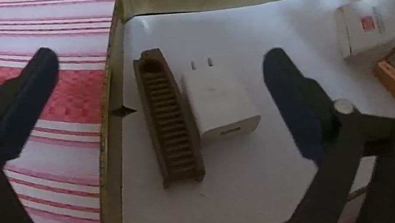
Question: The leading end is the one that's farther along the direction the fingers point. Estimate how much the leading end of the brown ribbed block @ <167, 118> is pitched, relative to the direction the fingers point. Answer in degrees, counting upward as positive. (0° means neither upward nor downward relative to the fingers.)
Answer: 14

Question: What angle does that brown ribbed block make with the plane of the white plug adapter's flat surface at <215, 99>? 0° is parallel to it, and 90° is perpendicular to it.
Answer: 2°

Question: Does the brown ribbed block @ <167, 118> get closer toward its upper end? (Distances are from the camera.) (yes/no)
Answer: no

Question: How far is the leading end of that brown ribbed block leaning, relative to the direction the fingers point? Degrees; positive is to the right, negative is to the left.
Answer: -13

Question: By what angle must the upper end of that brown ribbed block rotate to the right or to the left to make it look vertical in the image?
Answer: turn it right by 17°

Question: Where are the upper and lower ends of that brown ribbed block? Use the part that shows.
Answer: <147, 50> and <188, 184>

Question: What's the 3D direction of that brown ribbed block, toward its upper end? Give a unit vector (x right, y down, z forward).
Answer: [-0.32, -0.82, 0.48]

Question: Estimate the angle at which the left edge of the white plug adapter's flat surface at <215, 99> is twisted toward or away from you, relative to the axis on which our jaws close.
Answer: away by 5°

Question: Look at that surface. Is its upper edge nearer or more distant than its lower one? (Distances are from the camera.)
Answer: more distant

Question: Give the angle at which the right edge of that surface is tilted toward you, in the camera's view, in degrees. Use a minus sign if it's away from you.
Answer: -4

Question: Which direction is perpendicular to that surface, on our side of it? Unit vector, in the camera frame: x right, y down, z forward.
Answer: [0.01, -0.55, -0.84]

